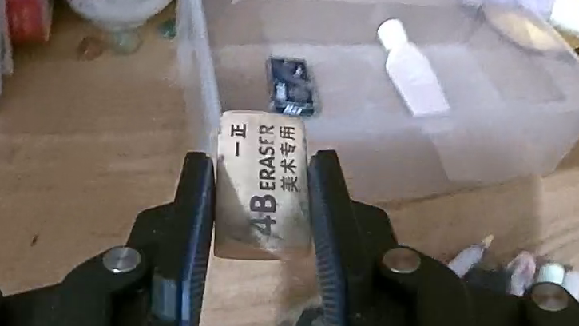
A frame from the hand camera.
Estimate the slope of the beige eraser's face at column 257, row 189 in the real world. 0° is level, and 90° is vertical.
14°.
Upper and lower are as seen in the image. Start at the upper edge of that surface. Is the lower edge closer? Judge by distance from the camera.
Yes.
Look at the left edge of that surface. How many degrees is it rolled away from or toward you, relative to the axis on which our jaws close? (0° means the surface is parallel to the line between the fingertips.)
Toward me by 7°.
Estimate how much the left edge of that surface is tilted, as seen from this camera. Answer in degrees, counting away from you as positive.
-8
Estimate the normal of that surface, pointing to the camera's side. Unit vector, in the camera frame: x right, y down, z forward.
[0.18, -0.42, -0.89]
